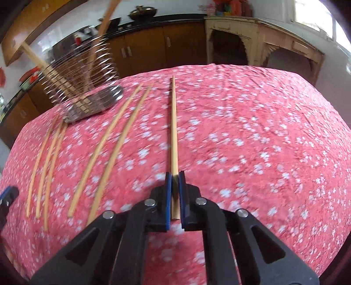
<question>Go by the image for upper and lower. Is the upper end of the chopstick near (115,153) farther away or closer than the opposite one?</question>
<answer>Farther away.</answer>
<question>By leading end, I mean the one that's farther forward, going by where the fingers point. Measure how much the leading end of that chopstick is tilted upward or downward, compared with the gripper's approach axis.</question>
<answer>Upward by 38 degrees.</answer>
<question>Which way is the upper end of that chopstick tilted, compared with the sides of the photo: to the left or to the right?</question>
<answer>To the right.</answer>
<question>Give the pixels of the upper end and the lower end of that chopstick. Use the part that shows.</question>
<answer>(152,84) and (89,226)</answer>
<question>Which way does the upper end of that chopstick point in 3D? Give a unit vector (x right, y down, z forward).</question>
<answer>(0.15, -0.78, 0.61)</answer>
